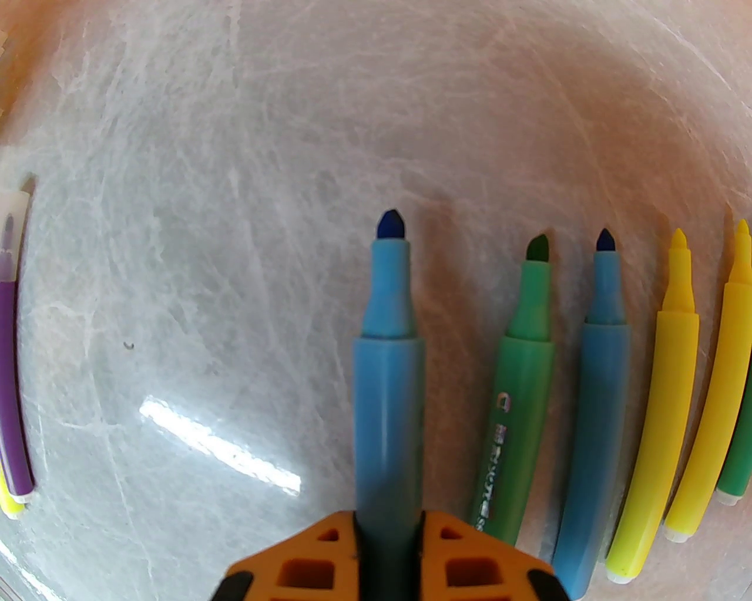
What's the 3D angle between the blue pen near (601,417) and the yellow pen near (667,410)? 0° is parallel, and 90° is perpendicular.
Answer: 4°.
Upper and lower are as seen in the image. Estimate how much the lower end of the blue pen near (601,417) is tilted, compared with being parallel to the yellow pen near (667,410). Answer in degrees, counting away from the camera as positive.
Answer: 2
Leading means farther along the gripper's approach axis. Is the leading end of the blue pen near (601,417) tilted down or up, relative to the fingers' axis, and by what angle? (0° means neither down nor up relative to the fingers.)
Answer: Up by 65°.
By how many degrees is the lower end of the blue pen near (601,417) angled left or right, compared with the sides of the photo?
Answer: Left by 6°.
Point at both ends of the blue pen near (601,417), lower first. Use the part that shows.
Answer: (562,598) and (603,229)
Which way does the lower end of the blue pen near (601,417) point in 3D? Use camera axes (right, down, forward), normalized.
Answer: (0.02, 1.00, -0.01)
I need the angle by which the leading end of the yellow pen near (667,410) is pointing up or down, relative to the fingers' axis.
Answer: Up by 65°.
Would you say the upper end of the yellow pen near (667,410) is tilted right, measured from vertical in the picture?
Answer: Yes.
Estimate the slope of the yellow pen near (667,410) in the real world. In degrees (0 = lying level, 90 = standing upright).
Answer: 2°.
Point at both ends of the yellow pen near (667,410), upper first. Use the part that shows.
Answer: (676,229) and (615,582)
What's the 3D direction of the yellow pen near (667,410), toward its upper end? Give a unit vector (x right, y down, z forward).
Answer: (0.05, -1.00, 0.02)
